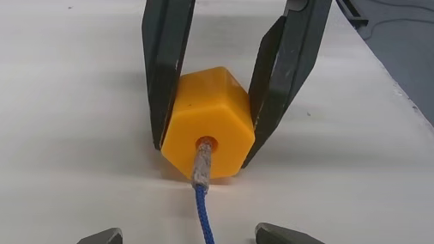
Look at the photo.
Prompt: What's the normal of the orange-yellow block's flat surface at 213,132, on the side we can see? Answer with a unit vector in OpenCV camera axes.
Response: (-0.03, 0.57, -0.82)

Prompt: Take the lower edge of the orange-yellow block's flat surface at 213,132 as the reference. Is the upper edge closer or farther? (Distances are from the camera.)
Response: Closer

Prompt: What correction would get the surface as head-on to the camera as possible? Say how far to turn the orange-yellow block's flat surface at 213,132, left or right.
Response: Turn it 3 deg right

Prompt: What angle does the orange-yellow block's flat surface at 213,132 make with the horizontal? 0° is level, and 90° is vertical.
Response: 88 deg

